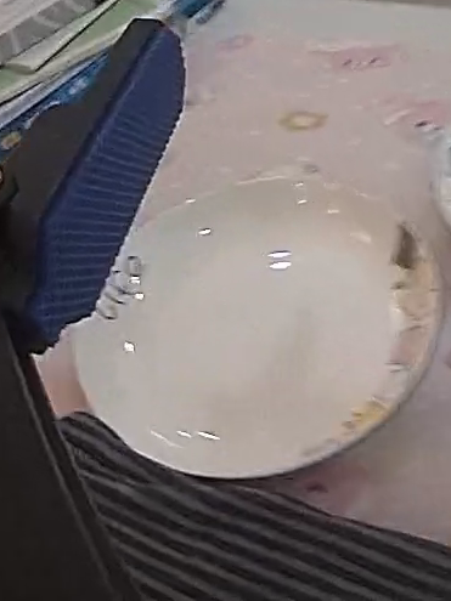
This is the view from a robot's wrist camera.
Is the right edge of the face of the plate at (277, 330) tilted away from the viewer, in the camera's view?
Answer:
No.
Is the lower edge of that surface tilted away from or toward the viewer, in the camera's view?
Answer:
Toward the viewer.
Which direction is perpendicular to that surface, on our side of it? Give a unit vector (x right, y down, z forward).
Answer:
x=-0.33, y=-0.58, z=-0.74
